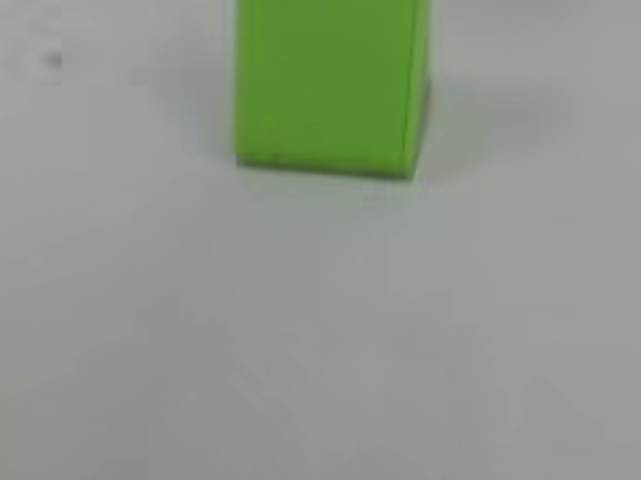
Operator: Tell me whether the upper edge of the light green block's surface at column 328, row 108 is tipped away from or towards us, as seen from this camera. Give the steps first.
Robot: Normal (right, down, forward): x=-0.16, y=0.35, z=-0.92
Result: Towards us
